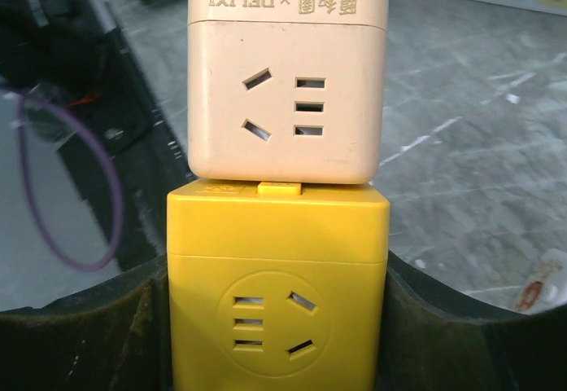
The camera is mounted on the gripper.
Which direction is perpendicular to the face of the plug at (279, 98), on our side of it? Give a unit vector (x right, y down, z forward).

[-0.05, 0.12, -0.99]

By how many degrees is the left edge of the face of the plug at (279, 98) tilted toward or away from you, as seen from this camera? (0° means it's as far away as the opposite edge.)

3° away

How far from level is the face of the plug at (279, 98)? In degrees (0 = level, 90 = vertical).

17°

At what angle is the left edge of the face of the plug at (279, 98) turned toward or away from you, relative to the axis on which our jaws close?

0°

